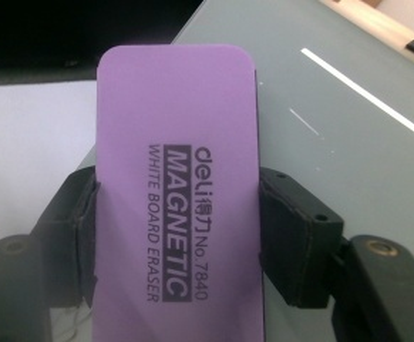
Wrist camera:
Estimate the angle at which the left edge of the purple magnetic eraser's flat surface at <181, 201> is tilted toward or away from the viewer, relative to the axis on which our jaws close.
4° away

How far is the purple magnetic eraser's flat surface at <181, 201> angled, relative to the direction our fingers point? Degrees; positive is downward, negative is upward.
-21

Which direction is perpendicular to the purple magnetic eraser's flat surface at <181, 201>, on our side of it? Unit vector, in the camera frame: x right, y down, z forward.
[0.13, -0.07, -0.99]

